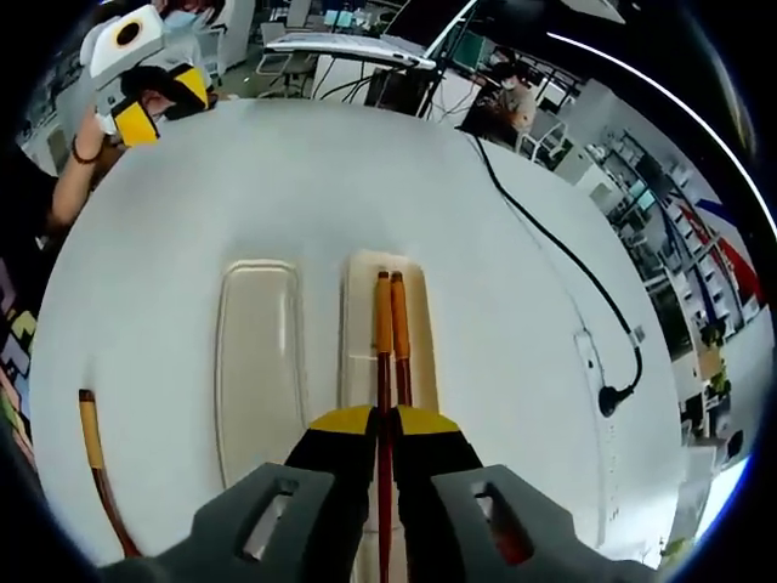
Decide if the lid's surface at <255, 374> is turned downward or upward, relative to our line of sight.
upward
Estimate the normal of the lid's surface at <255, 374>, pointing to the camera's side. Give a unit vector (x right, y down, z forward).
x=0.31, y=-0.50, z=-0.81
